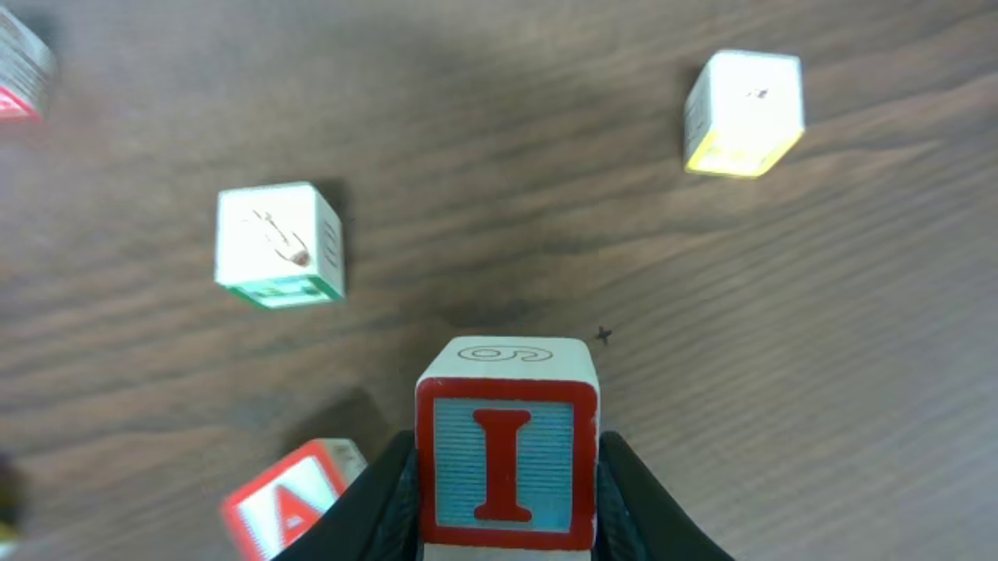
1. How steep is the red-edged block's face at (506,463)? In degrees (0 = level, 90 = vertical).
22 degrees.
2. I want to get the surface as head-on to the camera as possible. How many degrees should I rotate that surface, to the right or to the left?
Turn it 4 degrees to the right.
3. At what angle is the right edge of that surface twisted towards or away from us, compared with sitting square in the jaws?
4 degrees towards us.
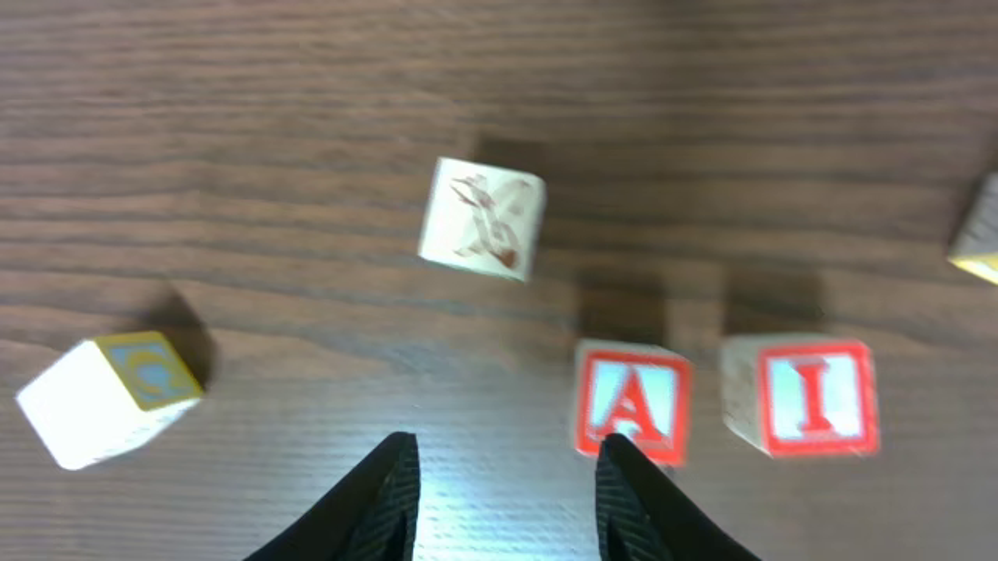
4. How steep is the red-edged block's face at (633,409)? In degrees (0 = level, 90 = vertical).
3 degrees.
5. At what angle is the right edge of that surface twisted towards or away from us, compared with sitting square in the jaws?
6 degrees towards us.
